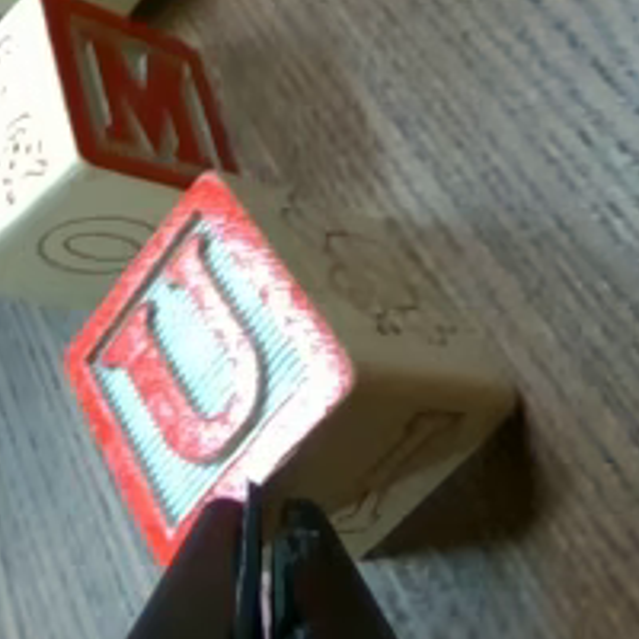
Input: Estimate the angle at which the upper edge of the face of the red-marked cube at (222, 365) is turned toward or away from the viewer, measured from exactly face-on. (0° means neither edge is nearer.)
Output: 7 degrees away from the viewer
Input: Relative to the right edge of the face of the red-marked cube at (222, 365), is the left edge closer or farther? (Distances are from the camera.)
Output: farther
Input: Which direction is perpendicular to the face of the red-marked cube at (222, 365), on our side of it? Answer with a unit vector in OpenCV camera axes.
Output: [-0.60, -0.11, -0.79]
